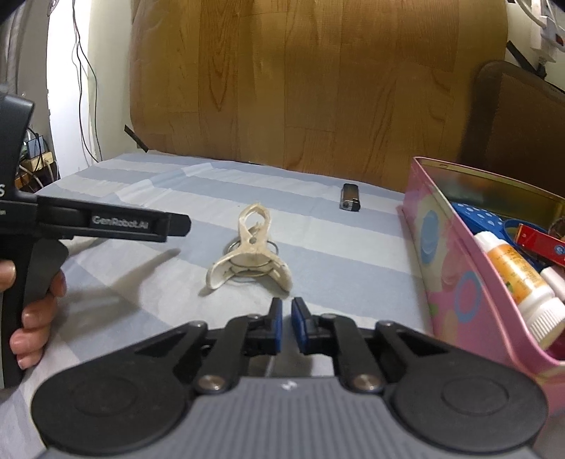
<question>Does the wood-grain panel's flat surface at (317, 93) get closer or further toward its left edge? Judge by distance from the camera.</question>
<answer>Further</answer>
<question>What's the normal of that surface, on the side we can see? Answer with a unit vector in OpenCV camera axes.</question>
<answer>x=-0.34, y=0.53, z=-0.78</answer>
